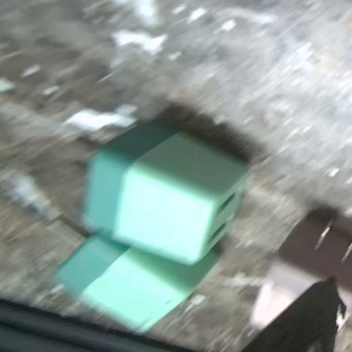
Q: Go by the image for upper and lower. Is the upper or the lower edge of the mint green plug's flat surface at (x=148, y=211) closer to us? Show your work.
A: Normal (right, down, forward): [-0.57, 0.53, -0.63]
Result: upper
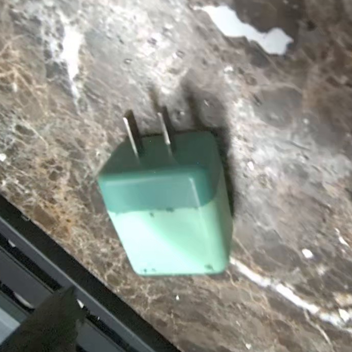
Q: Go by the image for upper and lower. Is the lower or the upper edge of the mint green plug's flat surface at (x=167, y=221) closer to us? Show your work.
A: Normal (right, down, forward): [-0.24, 0.57, -0.78]
Result: upper
